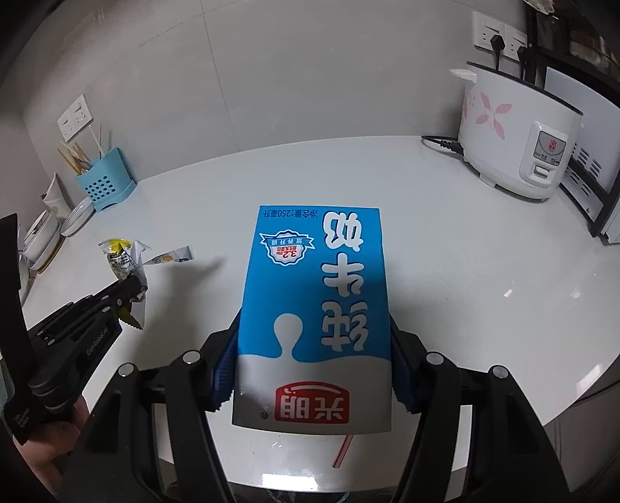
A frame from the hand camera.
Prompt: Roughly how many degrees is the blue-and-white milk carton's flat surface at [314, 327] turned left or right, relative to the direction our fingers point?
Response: Left by 3°.

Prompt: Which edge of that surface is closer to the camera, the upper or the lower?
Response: Lower.

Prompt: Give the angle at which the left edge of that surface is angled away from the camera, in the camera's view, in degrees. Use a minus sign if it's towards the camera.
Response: 2

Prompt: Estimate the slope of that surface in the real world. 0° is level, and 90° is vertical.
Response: 11°.

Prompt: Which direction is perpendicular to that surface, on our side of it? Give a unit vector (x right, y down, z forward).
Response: [-0.06, -0.50, -0.86]

